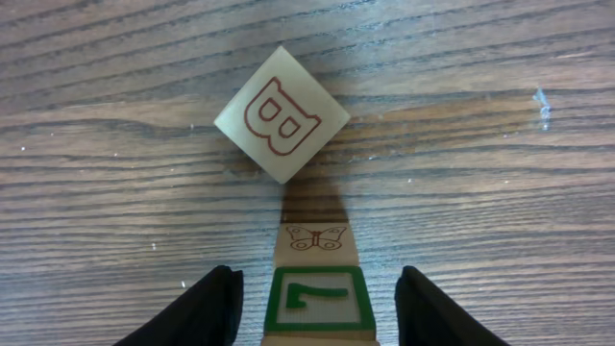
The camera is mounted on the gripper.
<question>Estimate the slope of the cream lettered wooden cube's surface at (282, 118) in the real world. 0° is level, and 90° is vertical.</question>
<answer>1 degree</answer>
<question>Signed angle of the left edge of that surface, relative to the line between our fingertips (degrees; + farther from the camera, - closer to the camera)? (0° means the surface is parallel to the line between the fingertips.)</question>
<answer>-1</answer>
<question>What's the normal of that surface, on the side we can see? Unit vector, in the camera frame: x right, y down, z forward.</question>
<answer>[0.01, 0.30, -0.95]</answer>
